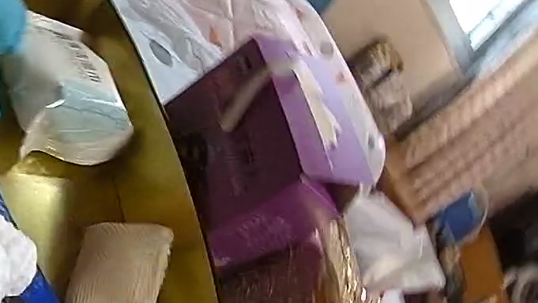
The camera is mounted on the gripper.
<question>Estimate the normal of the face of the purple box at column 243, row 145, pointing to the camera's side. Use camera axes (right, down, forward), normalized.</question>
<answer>x=-0.49, y=-0.39, z=-0.78</answer>
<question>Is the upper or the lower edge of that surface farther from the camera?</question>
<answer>The upper edge.</answer>
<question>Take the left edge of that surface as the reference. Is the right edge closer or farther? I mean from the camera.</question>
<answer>Closer.</answer>
